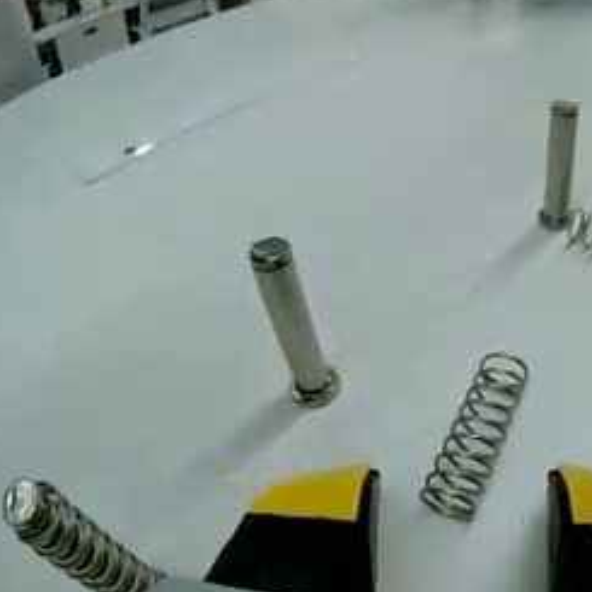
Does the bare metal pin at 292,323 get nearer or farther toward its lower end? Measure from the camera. Farther
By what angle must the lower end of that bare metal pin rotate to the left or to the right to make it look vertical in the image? Turn it left by 19°
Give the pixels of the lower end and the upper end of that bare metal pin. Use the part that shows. 322,405 and 266,239
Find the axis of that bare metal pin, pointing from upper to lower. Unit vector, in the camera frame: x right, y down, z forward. x=0.22, y=0.74, z=0.63
